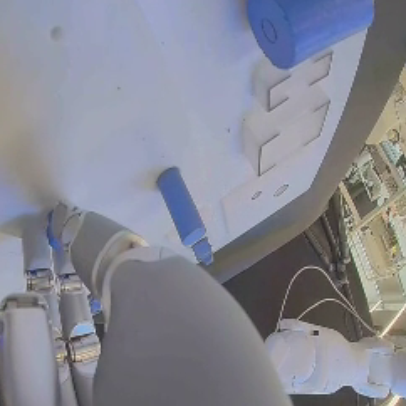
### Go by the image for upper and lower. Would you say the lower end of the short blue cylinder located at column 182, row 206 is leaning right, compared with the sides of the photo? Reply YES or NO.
YES

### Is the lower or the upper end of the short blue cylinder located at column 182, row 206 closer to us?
Lower.

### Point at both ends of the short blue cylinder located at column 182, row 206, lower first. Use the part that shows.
column 197, row 242 and column 165, row 171

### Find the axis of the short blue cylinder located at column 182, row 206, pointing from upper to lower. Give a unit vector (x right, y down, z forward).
(0.45, 0.75, -0.48)

